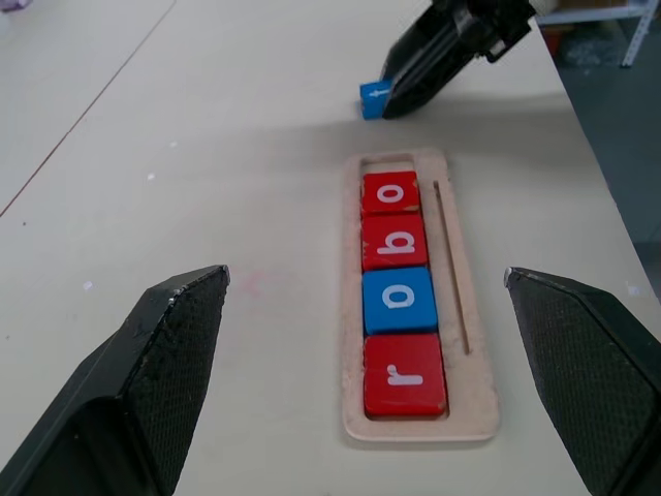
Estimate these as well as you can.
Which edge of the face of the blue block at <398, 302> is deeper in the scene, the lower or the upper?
Upper
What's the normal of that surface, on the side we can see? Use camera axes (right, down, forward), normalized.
x=-0.13, y=-0.62, z=-0.78
